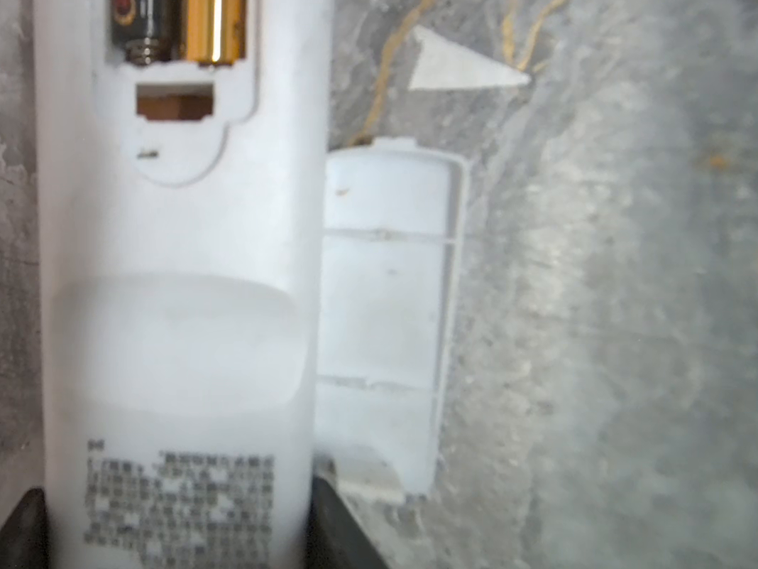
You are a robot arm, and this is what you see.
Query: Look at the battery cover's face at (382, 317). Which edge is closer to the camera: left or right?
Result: Left.
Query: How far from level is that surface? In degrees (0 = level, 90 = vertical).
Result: 0°.
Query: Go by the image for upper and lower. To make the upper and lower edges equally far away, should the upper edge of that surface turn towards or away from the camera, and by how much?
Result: Turn it 16° away from the camera.
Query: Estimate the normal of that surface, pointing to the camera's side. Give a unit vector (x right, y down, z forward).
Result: x=0.19, y=0.21, z=-0.96
